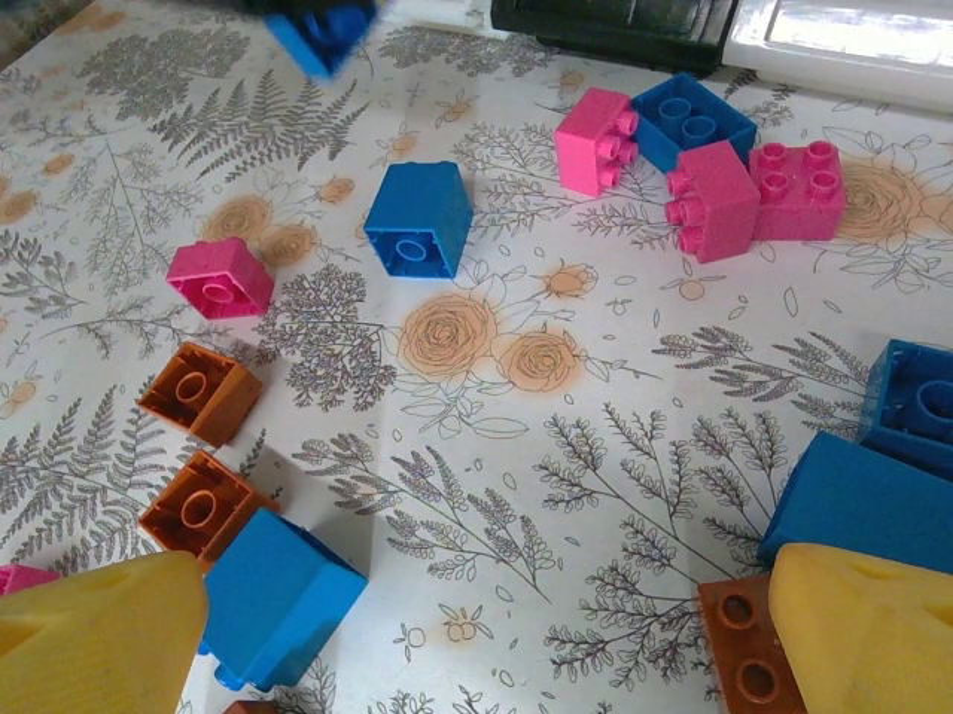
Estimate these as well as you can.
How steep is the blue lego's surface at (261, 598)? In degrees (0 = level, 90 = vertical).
0 degrees
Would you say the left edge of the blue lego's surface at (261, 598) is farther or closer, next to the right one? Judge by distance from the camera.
farther
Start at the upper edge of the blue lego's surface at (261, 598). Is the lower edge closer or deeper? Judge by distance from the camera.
closer
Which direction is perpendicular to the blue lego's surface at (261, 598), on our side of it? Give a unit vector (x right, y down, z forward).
[-0.22, -0.51, -0.83]
